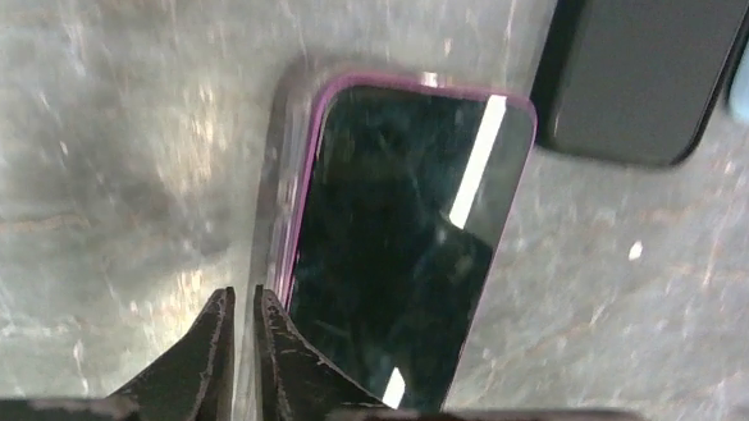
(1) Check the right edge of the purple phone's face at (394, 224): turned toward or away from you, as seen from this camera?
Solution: Away.
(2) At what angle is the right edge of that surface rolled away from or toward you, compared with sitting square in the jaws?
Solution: Away by 18°.
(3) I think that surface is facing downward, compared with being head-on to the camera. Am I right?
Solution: Yes.
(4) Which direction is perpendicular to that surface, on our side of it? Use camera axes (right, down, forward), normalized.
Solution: x=0.51, y=0.31, z=-0.81
